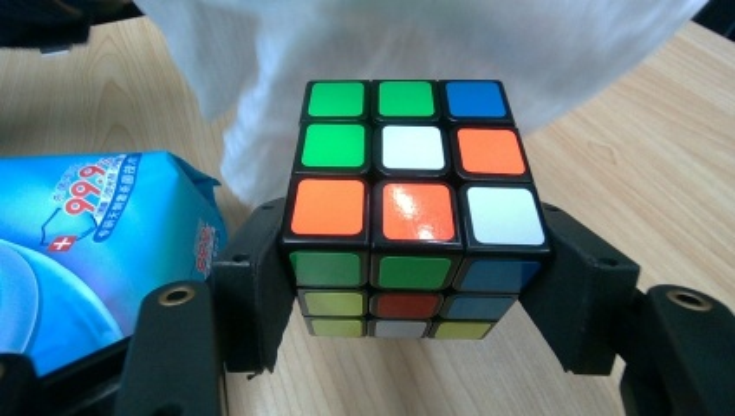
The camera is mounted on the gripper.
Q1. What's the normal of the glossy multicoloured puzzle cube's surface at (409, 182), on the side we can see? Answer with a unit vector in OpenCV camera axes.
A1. (0.02, -0.57, -0.82)

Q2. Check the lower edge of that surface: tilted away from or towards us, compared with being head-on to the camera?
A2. Towards us

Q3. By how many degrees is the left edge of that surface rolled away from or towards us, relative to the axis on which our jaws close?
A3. 0 degrees

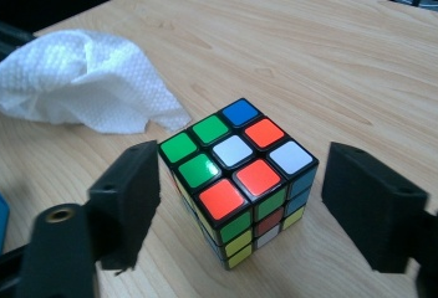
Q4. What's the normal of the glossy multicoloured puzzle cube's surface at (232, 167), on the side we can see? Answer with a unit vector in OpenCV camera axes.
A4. (-0.09, -0.61, -0.78)

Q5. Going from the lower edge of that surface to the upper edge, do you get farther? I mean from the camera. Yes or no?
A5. Yes

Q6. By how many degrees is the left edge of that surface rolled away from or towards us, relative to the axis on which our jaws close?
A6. Away from us by 6 degrees

